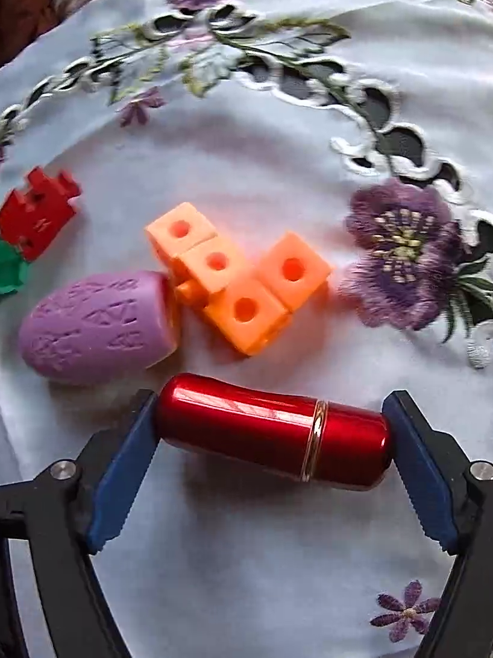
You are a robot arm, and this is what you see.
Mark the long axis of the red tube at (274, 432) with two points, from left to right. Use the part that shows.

(159, 397) and (391, 457)

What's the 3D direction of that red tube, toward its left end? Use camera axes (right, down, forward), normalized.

[-0.95, -0.23, 0.21]

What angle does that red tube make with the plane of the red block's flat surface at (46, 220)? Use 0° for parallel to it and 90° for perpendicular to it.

59 degrees.

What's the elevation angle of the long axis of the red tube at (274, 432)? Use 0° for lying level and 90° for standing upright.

2 degrees.

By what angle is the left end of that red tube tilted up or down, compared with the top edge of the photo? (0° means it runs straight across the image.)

Up by 15 degrees.

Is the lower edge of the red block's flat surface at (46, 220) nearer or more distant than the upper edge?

More distant.

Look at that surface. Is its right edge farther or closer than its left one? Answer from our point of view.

Farther.

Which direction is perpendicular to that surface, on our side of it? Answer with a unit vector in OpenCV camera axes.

[0.66, 0.68, -0.32]

